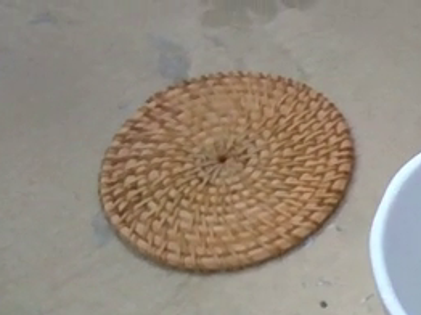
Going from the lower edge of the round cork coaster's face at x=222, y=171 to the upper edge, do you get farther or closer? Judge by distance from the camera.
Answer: Farther.
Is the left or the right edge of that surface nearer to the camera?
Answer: Right.
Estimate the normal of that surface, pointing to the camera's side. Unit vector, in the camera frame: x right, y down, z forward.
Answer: (-0.34, -0.63, -0.69)
